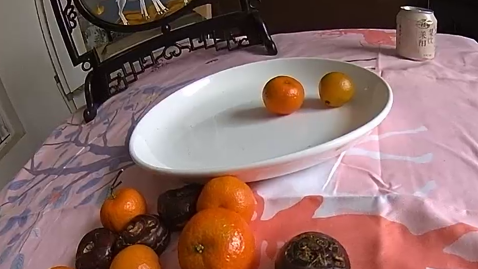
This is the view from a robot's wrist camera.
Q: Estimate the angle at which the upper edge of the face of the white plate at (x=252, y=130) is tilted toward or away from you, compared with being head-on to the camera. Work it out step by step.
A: Normal (right, down, forward): (-0.25, -0.85, -0.47)
Result: 61 degrees away
